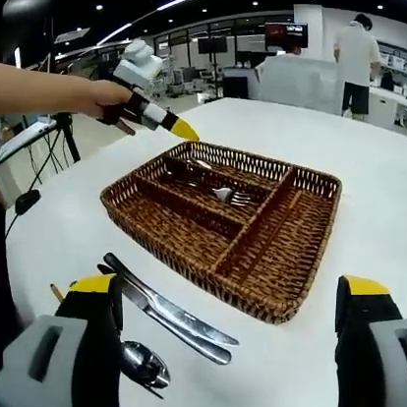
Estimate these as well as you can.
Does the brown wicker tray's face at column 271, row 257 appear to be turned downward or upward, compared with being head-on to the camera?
Upward

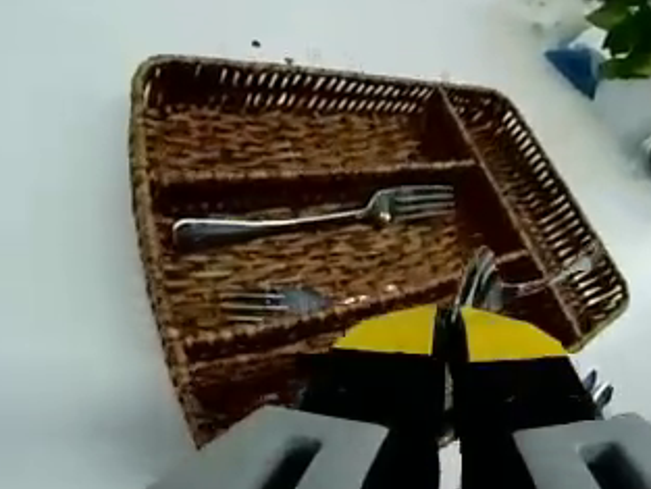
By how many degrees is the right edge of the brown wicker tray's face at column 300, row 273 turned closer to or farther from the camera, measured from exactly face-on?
Farther from the camera by 20 degrees

